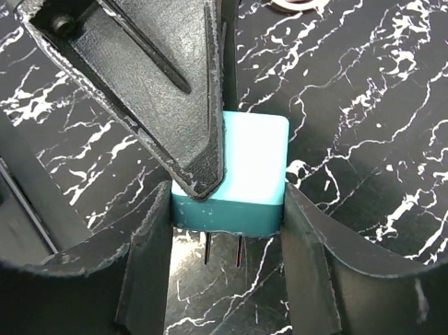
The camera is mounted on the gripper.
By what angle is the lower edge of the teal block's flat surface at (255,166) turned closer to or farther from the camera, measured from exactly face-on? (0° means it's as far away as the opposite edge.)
Closer to the camera by 2 deg

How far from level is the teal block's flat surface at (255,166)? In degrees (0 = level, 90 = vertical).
23 deg

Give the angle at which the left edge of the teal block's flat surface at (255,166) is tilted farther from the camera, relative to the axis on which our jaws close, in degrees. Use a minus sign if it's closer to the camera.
-2

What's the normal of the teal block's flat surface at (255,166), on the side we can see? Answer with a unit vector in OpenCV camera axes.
[0.01, -0.04, -1.00]

